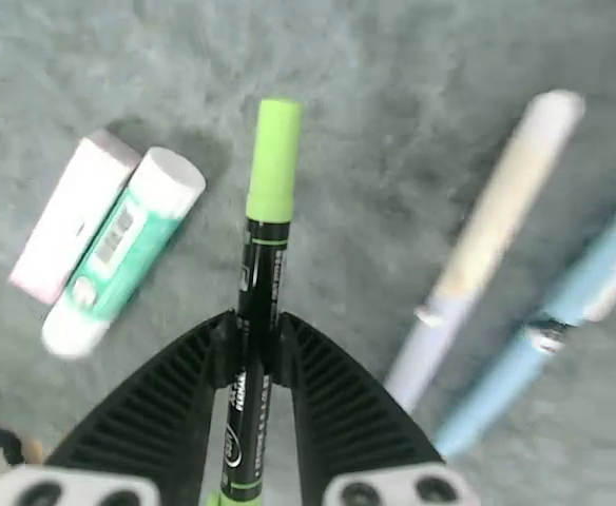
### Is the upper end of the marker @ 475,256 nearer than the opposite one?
yes

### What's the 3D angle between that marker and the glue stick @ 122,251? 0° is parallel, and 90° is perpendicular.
17°

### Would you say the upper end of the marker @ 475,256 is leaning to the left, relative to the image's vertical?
no

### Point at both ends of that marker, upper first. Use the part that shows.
565,90 and 395,404

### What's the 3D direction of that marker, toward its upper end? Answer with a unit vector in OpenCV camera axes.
x=0.32, y=-0.86, z=-0.40

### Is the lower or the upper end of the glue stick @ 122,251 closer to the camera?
the upper end

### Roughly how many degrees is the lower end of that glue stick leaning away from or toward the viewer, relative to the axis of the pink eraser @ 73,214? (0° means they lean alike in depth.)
0°

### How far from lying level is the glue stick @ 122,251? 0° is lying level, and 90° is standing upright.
1°

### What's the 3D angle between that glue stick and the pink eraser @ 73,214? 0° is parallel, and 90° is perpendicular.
2°

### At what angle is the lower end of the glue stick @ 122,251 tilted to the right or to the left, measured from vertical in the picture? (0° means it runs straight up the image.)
to the left by 30°

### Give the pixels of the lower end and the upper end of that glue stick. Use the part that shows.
60,356 and 178,155

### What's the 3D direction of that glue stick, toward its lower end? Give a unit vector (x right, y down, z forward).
x=-0.58, y=0.74, z=0.35

